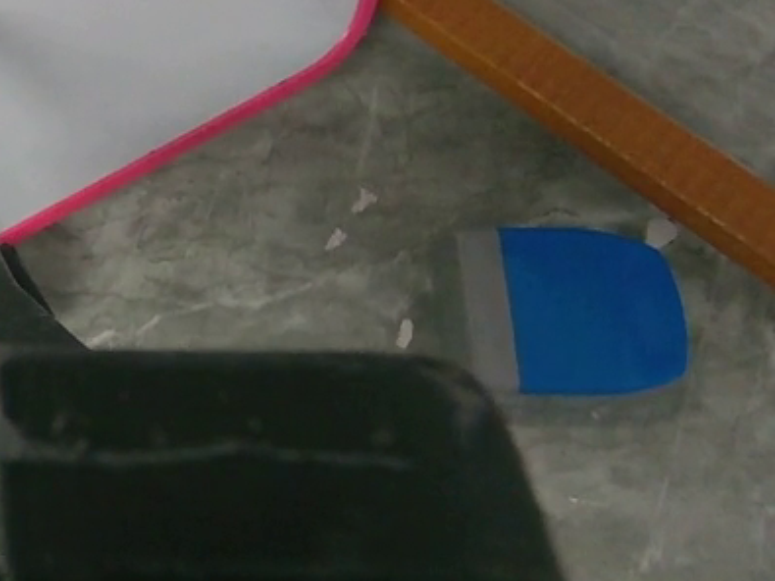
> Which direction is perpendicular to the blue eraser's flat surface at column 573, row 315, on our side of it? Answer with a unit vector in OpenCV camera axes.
[0.32, -0.09, -0.94]
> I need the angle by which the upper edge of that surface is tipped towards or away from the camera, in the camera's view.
5 deg away.
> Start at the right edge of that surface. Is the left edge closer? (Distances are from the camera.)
Yes.
